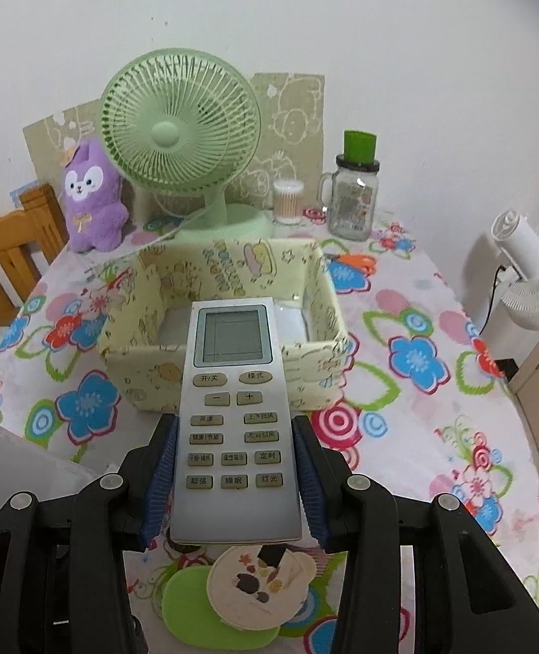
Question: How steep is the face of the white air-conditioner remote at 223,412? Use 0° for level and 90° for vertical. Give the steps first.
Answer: Normal (right, down, forward): (-0.01, -0.72, -0.69)
Up: (0.00, -0.70, -0.72)
Result: 2°.

